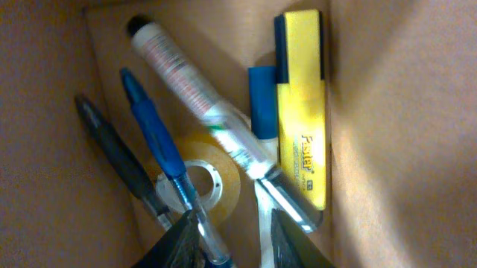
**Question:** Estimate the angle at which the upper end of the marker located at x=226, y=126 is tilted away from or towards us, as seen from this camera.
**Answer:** Towards by 5°

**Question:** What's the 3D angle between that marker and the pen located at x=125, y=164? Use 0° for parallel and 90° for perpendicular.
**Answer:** 12°

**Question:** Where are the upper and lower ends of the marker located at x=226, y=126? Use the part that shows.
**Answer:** x=133, y=17 and x=315, y=229

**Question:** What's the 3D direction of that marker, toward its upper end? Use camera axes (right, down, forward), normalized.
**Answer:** (-0.65, -0.75, -0.12)

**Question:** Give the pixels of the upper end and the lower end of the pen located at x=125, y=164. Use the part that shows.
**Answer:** x=77, y=95 and x=170, y=227

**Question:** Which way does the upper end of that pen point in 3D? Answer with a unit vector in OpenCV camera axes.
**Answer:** (-0.48, -0.85, -0.22)

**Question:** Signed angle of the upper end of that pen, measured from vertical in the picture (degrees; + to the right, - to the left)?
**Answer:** -35

